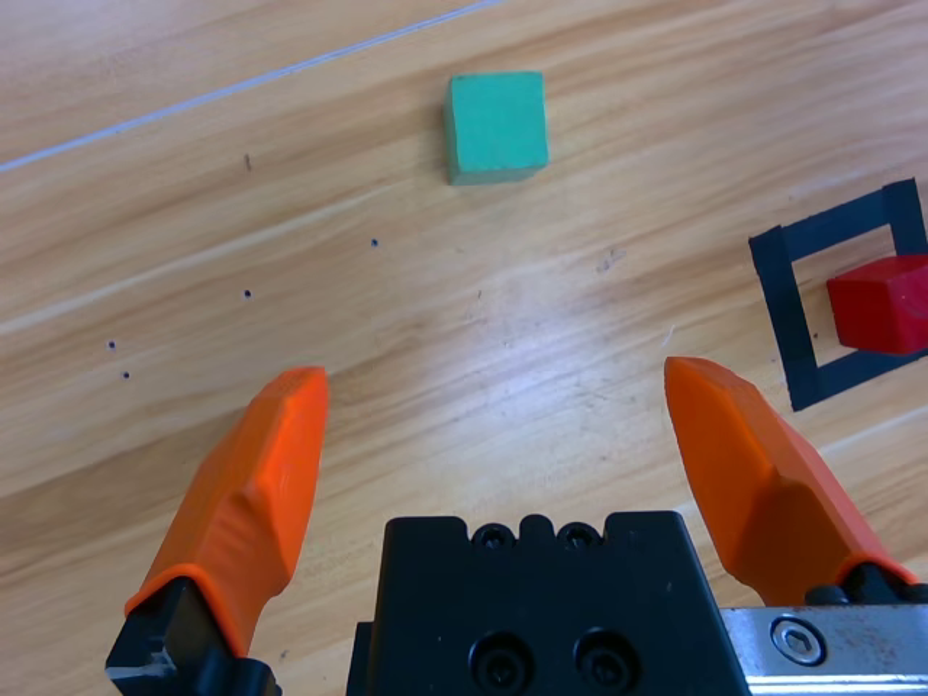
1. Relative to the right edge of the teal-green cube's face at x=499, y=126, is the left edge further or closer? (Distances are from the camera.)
closer
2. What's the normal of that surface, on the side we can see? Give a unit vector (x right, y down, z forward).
x=0.11, y=0.12, z=-0.99
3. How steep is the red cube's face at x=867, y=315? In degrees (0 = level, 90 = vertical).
89 degrees
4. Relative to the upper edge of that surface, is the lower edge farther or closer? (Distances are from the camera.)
farther
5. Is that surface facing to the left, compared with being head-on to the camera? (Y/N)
Y
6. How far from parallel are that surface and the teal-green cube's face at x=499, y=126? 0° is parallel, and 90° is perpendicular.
88 degrees
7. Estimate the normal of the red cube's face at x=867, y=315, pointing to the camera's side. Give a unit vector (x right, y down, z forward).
x=-0.94, y=0.32, z=-0.09
